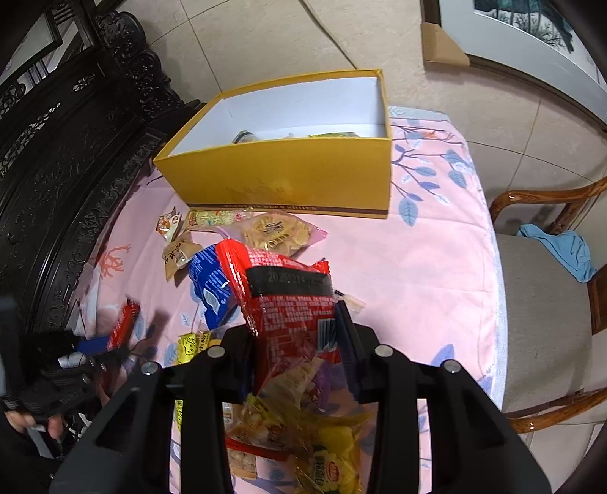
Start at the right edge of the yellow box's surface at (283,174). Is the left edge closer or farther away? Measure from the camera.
farther away
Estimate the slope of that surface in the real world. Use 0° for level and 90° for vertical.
89 deg
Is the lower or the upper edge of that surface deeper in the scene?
lower
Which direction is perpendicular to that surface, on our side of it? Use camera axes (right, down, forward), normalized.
(-0.24, 0.86, -0.45)
